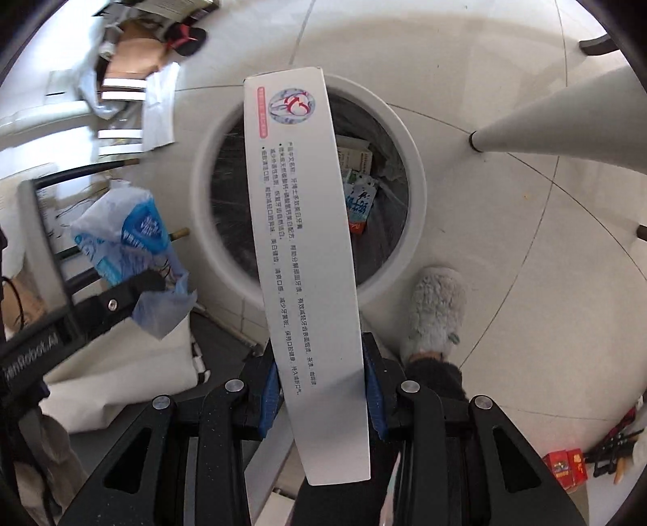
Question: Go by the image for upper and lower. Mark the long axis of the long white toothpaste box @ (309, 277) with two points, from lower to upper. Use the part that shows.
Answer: (343, 484) and (282, 69)

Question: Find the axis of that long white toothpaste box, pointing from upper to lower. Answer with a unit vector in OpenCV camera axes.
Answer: x=0.14, y=0.99, z=0.01

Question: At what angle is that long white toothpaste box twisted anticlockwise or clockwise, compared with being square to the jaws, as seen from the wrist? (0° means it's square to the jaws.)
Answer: Anticlockwise by 8 deg.

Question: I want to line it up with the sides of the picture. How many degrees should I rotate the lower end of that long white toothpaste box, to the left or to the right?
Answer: Turn it to the left by 8 deg.

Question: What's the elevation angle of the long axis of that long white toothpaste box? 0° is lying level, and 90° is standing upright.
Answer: 16 deg.

